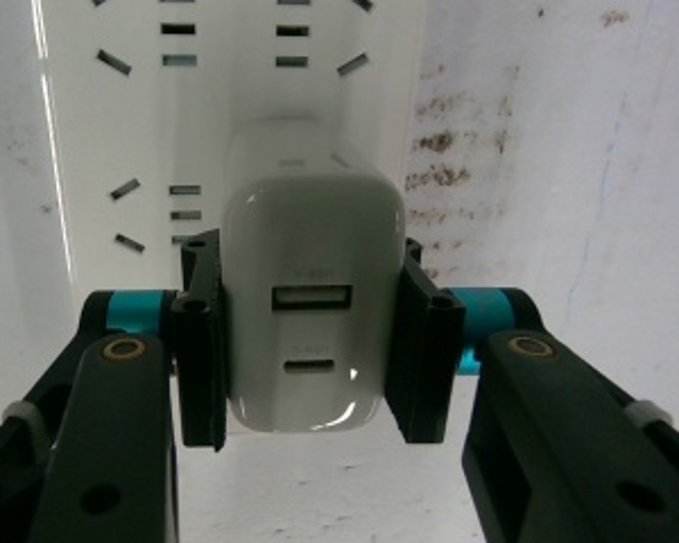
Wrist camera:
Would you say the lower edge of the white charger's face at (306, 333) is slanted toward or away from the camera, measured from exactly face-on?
away
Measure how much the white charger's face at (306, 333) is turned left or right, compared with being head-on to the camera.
11 deg right
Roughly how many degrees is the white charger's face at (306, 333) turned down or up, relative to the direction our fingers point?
2 deg down
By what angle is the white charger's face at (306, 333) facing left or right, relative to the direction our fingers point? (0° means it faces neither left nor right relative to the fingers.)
4 deg right
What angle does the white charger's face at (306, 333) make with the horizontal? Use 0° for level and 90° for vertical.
3 deg
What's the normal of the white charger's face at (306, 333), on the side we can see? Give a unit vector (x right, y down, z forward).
[0.24, 0.34, -0.91]
